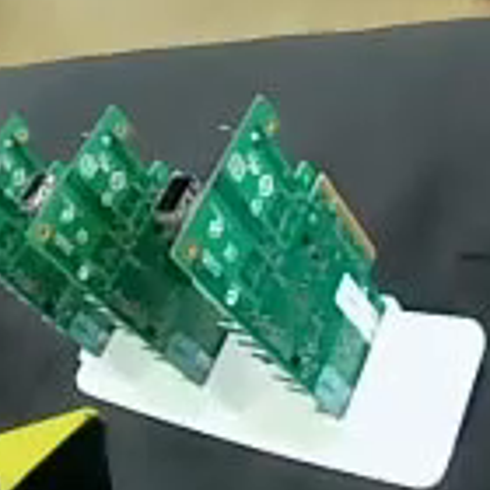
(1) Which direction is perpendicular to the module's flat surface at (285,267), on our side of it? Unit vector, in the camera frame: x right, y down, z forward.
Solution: [0.77, 0.07, -0.63]
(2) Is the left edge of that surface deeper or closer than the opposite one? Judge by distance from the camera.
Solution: closer
